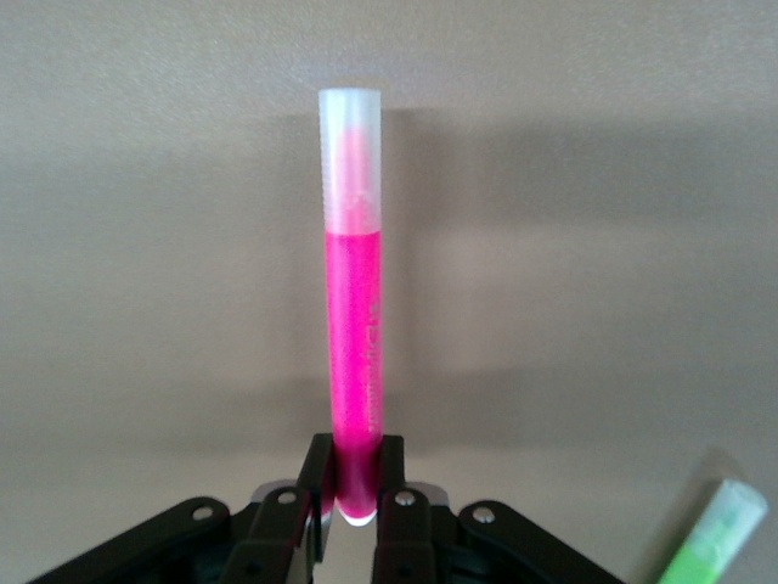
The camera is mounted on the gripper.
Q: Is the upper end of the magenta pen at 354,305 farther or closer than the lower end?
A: closer
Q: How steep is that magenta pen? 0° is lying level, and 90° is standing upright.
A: 2 degrees
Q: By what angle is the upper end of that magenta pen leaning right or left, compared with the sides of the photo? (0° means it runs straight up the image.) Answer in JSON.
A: {"direction": "left", "degrees": 1}
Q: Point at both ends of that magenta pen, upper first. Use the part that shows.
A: 351,89 and 359,524
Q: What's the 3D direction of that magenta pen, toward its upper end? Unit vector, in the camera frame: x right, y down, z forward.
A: [0.01, -0.95, -0.30]
